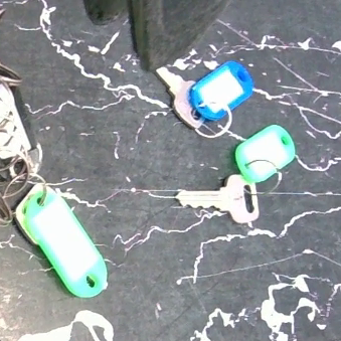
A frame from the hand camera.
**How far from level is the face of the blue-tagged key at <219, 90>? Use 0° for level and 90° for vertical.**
2 degrees

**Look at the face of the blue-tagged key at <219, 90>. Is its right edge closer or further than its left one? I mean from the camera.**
further

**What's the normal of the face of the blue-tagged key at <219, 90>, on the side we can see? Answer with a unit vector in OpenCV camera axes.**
x=0.72, y=-0.30, z=-0.62

